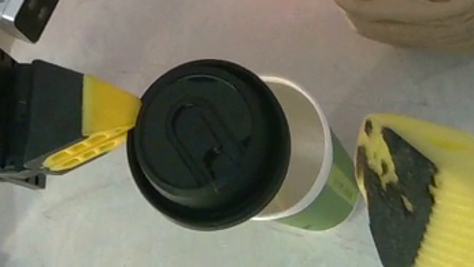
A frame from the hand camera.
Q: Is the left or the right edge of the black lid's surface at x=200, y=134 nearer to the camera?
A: right
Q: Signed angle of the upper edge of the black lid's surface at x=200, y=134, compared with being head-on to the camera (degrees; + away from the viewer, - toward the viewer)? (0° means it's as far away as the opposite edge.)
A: 17
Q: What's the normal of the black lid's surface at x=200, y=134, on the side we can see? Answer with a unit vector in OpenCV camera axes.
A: [-0.28, -0.27, -0.92]
